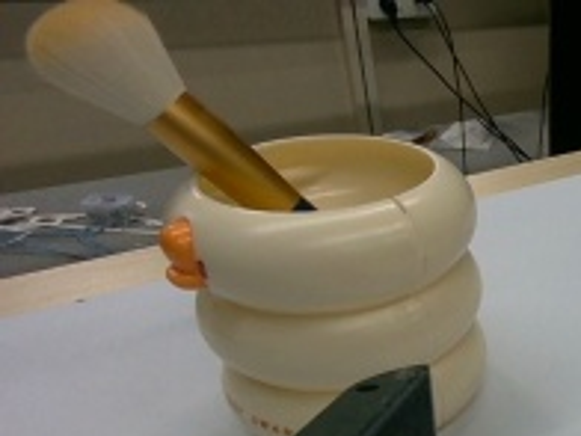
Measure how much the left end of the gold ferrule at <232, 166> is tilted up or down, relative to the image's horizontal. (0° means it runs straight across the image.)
37 degrees up

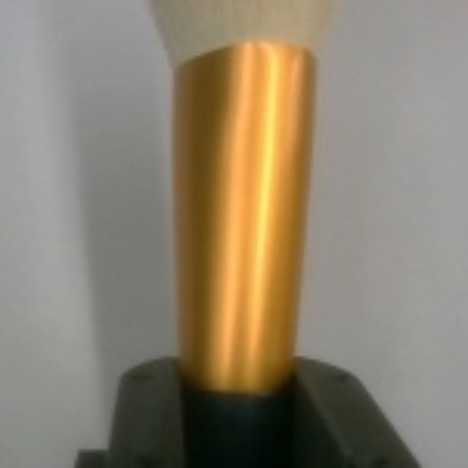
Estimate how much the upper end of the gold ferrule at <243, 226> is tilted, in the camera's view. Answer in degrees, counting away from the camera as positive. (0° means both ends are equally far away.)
3

